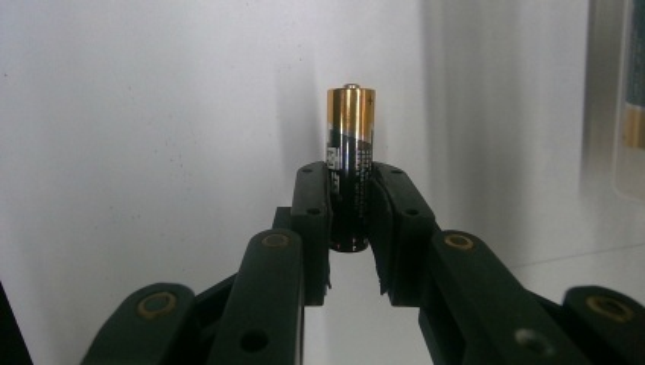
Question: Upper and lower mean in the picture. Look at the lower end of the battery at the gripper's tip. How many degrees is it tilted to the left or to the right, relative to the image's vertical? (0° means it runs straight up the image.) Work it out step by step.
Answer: Ends: lower (349, 251); upper (352, 84)
Result: 1 degree left.

